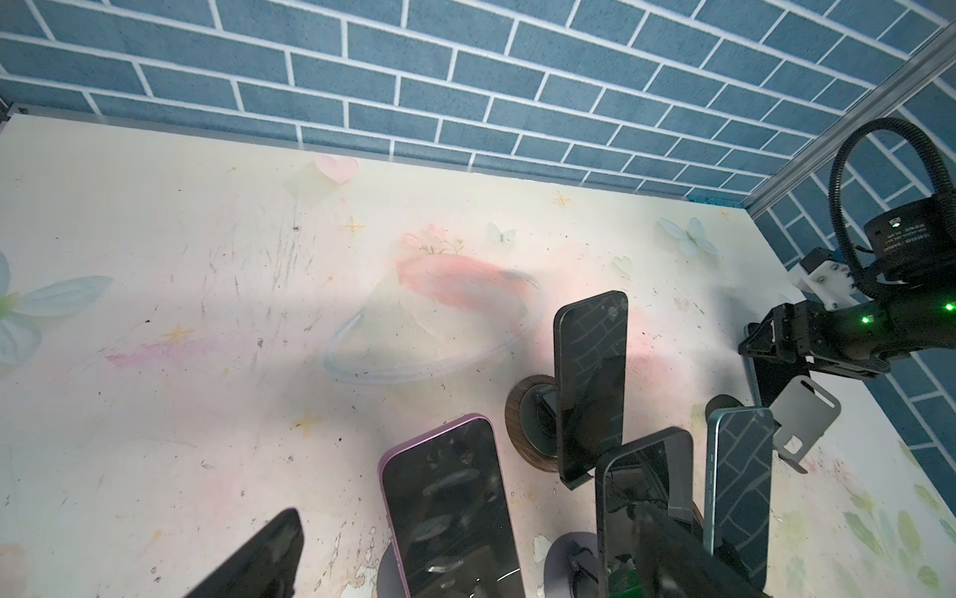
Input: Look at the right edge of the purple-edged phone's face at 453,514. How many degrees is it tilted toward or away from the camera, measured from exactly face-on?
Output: 28° away
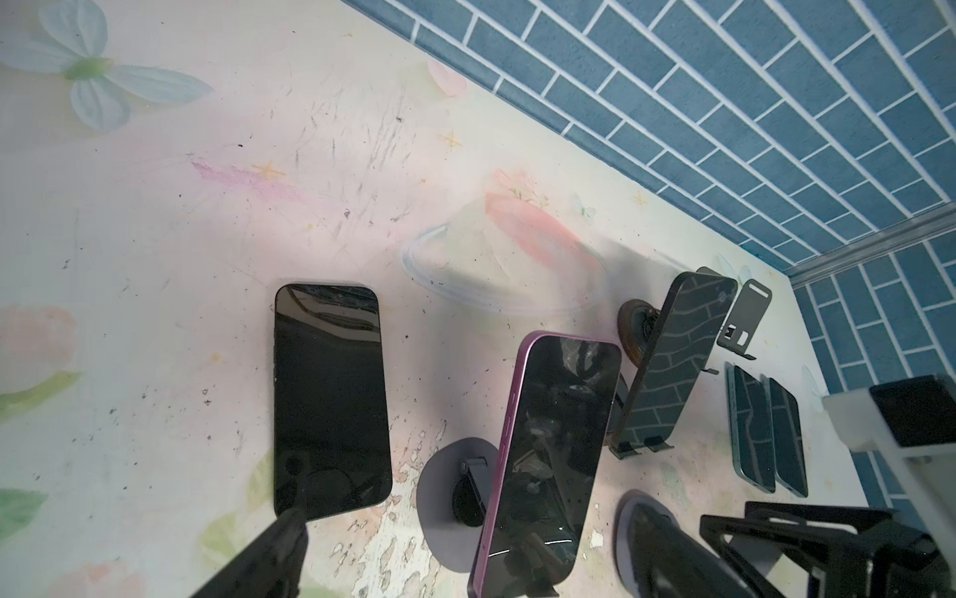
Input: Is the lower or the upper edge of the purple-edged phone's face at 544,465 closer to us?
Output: upper
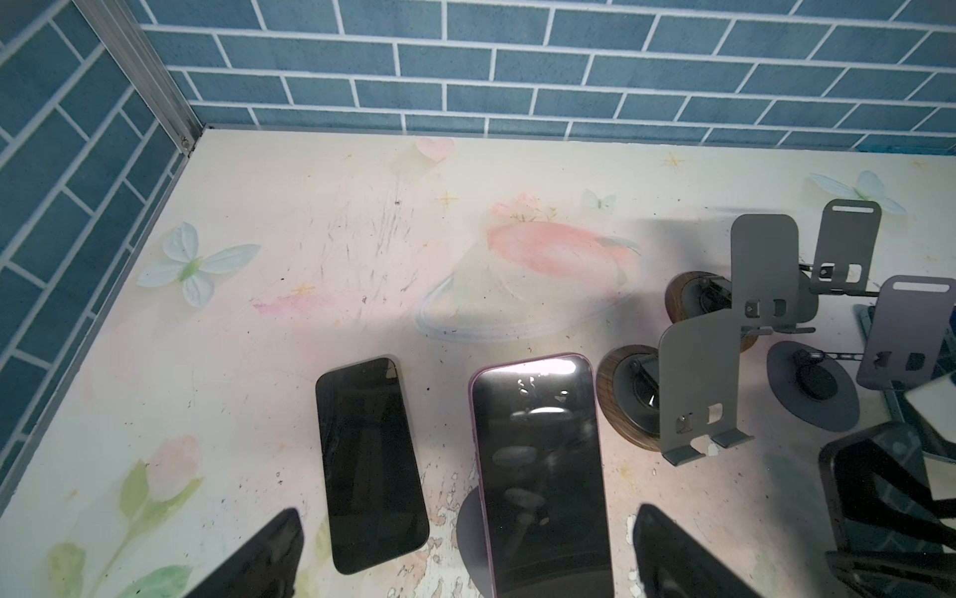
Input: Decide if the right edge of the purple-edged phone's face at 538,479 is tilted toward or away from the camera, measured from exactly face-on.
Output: away
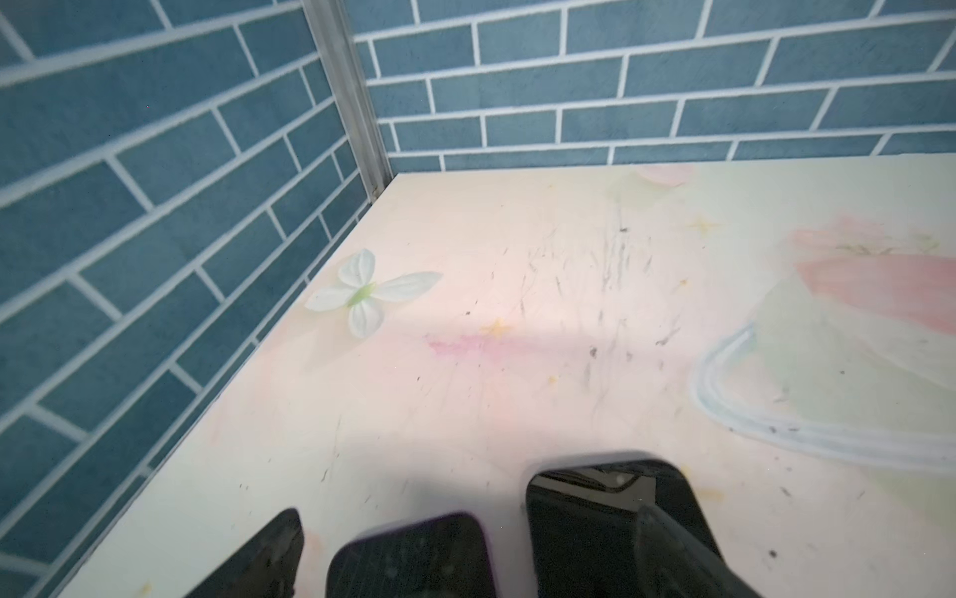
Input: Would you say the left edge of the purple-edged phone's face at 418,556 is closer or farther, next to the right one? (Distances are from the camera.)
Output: farther
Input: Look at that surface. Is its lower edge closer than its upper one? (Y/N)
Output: Y
